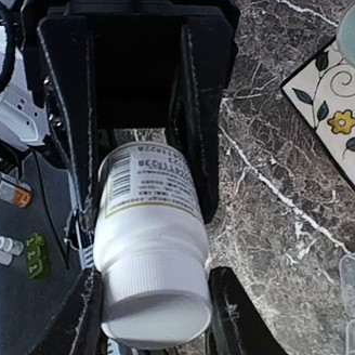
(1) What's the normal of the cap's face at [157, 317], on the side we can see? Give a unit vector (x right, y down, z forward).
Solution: [0.08, 0.51, -0.86]
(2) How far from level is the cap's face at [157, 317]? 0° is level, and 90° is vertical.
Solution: 66°
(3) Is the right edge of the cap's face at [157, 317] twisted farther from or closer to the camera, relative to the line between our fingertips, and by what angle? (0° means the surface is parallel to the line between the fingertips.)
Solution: farther by 2°
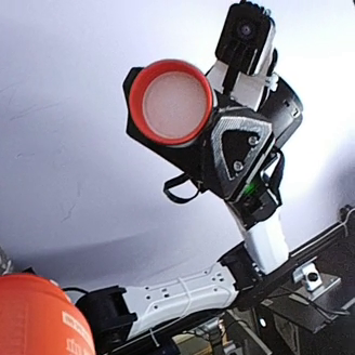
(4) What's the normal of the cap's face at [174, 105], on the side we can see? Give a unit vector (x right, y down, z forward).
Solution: [-0.34, -0.02, -0.94]
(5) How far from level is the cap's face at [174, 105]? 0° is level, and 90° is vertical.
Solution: 63°
